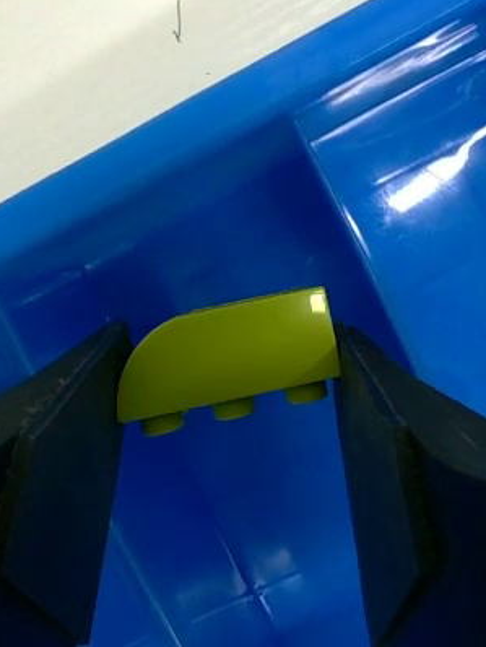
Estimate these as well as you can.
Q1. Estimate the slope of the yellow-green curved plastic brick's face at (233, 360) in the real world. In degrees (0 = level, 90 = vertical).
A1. 15 deg.

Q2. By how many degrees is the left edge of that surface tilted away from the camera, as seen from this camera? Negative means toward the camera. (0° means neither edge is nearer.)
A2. 4

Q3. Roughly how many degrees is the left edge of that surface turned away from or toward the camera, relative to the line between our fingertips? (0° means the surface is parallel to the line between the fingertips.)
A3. 2 deg away.

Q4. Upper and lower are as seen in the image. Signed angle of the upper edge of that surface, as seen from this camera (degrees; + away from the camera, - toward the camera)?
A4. 1

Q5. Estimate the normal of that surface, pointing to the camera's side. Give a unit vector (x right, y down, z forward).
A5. x=-0.06, y=-0.07, z=-1.00

